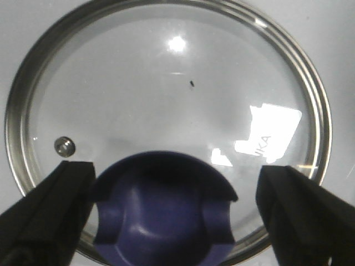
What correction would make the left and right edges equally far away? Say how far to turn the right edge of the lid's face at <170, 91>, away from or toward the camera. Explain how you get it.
Normal (right, down, forward): [-0.01, 0.40, -0.92]
Result: turn it away from the camera by 2 degrees

